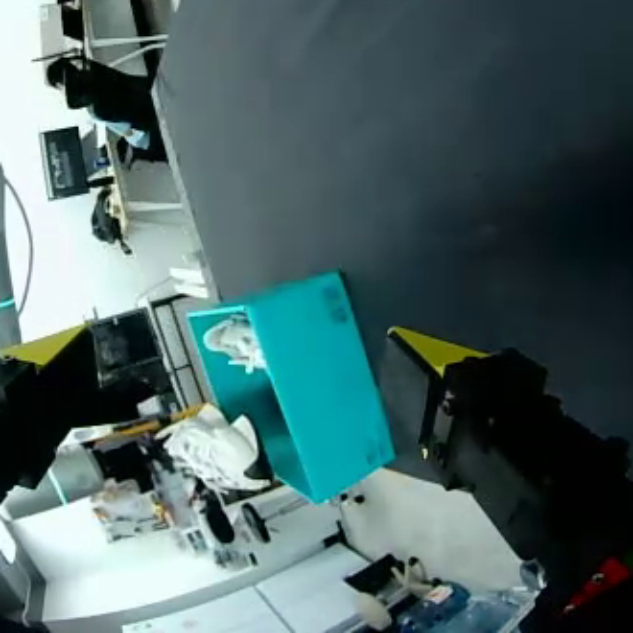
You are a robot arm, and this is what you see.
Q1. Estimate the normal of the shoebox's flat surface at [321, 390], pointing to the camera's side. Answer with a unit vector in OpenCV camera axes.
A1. x=0.51, y=-0.04, z=-0.86

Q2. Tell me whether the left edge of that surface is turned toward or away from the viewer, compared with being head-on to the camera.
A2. toward the viewer

